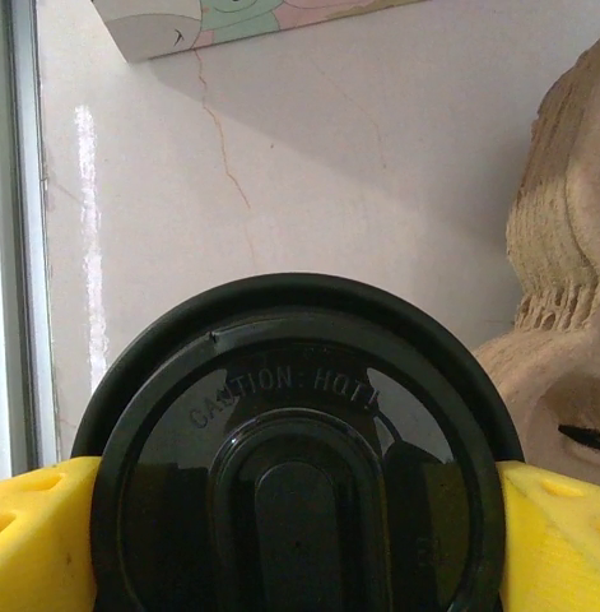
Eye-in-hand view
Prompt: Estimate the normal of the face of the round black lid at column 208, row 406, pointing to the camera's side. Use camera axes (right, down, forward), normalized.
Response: x=0.01, y=-0.08, z=-1.00

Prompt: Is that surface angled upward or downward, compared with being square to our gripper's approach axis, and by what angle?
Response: 31 deg up

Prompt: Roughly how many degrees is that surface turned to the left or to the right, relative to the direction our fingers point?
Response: 0 deg

